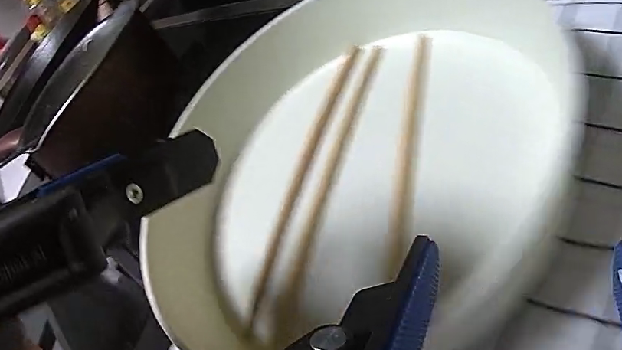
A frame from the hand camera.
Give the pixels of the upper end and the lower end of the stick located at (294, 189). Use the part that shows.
(357, 45) and (246, 337)
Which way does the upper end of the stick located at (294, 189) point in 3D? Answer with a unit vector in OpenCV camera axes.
(0.35, -0.86, 0.38)
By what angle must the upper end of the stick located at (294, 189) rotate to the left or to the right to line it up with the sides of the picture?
Turn it left by 21 degrees
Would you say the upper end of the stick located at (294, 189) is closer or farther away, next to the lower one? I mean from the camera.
Farther away
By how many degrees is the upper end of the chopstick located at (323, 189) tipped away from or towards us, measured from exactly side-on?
Away by 25 degrees
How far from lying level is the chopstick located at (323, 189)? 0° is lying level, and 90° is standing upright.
2 degrees
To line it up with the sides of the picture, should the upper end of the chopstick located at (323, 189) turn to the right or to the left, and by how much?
Turn it left by 19 degrees
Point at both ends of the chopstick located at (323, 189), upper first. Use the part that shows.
(380, 47) and (279, 334)
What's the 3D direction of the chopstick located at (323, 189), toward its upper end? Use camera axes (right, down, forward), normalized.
(0.34, -0.85, 0.40)
